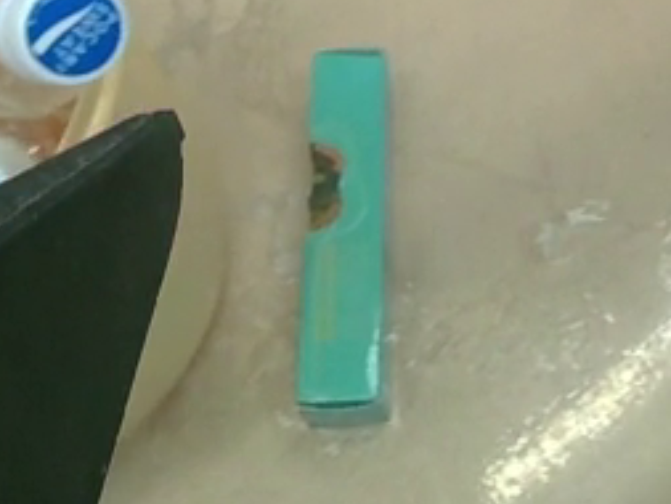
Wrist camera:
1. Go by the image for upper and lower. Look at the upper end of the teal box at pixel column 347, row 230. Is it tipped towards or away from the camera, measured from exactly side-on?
Away from the camera.
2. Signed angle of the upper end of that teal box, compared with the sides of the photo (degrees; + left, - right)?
-2
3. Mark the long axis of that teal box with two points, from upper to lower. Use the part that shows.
column 354, row 51 and column 339, row 425
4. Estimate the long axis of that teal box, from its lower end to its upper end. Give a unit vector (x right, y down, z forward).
[0.02, -0.95, 0.31]
